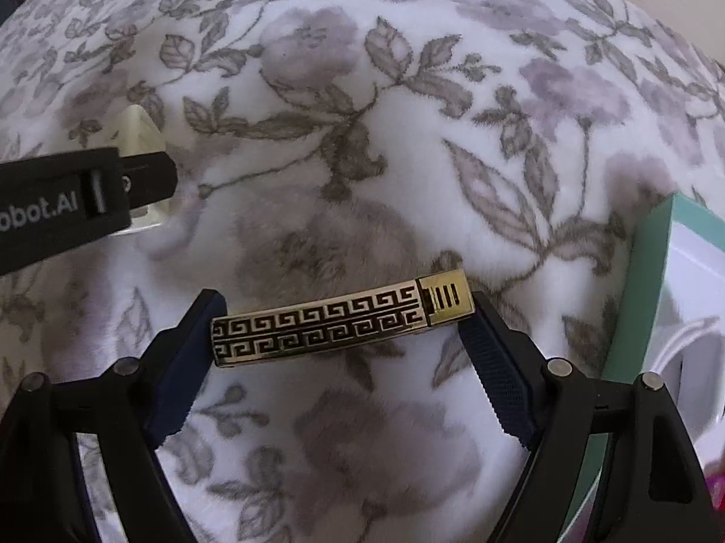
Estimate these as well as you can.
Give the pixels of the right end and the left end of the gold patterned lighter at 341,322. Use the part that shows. 470,289 and 211,344
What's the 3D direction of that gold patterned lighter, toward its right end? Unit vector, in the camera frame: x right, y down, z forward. (0.97, -0.21, 0.13)
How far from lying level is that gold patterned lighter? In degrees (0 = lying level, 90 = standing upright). 7°
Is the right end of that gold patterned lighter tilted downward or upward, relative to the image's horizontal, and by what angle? 12° up
